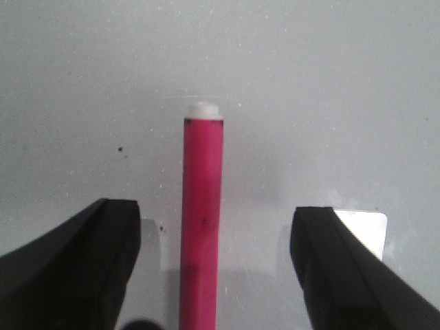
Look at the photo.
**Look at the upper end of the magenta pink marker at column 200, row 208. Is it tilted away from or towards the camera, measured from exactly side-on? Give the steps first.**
Ends: upper column 204, row 102; lower column 196, row 329
Axis, lower to upper (right, down, forward): x=0.04, y=-0.99, z=-0.15
Result: towards the camera

